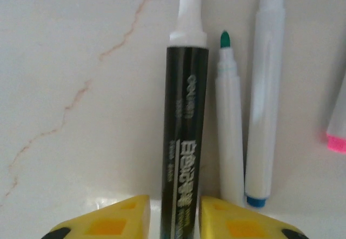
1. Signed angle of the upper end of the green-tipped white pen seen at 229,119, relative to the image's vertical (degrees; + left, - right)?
2
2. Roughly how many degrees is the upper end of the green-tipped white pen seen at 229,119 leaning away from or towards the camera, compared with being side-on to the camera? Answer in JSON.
{"direction": "towards", "degrees": 14}
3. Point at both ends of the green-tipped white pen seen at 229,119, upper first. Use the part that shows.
225,30 and 232,206
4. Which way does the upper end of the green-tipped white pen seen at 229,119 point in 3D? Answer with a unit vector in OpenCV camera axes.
x=-0.10, y=-0.98, z=-0.19
